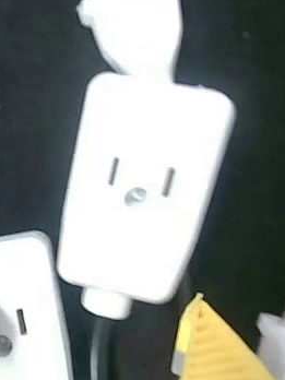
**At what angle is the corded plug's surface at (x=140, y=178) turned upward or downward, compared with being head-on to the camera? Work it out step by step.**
Normal (right, down, forward): [0.12, 0.30, -0.95]
Result: down by 16 degrees

